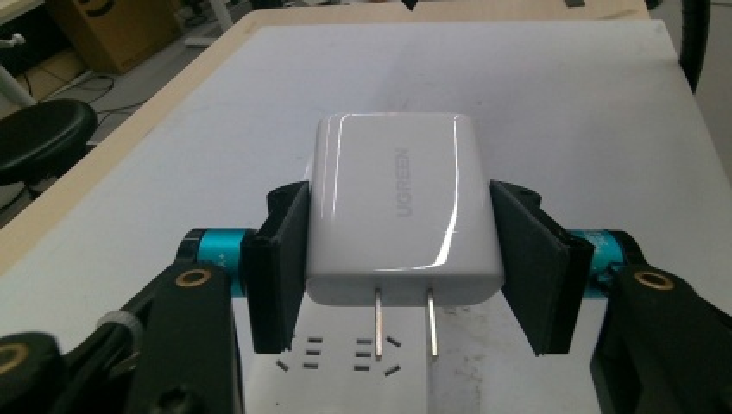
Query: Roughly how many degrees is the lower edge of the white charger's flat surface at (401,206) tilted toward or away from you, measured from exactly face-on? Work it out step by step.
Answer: Normal (right, down, forward): (-0.04, -0.50, -0.87)
Result: Toward me by 30 degrees.
